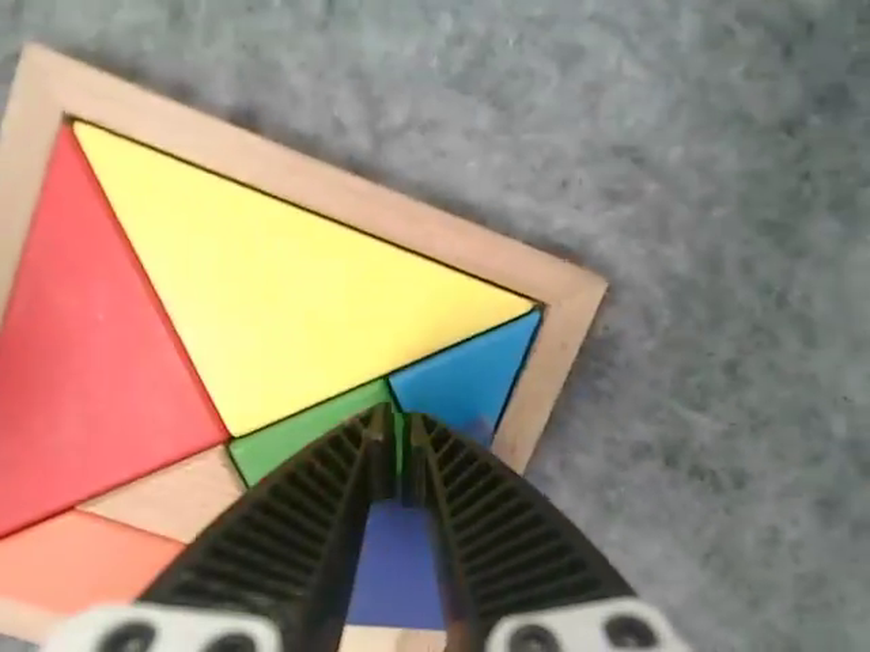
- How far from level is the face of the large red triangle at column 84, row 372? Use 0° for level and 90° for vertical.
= 1 degree
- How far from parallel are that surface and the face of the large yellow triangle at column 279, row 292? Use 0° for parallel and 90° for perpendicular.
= 1 degree
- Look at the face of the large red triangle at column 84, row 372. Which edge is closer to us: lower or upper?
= the upper edge
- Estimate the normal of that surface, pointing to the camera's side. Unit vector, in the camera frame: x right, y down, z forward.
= (0.01, 0.18, -0.98)
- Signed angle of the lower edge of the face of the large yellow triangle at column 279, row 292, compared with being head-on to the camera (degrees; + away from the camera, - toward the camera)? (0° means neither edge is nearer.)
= 8
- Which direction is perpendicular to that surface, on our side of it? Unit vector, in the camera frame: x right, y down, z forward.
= (0.03, 0.18, -0.98)
